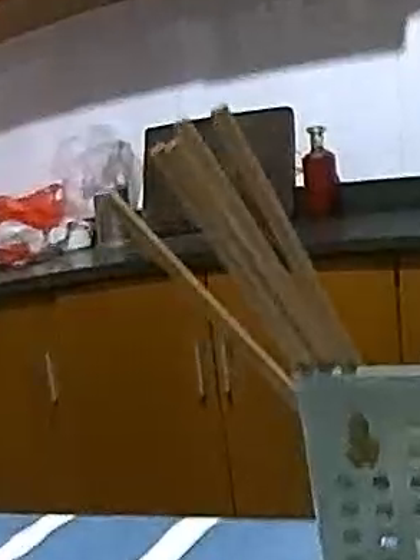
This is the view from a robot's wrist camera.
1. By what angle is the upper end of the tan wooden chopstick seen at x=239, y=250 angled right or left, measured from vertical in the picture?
29° left
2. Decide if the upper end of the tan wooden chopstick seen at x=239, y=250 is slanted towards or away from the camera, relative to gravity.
Towards
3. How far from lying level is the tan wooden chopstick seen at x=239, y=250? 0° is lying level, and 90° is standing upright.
65°
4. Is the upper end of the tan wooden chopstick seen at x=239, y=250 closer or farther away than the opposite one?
Closer
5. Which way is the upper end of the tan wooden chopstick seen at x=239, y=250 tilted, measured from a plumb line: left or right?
Left
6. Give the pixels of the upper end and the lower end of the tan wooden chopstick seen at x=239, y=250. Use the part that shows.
x=172, y=129 and x=308, y=371
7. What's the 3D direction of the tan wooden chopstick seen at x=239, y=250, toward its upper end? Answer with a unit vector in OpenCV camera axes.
x=-0.50, y=-0.84, z=-0.21
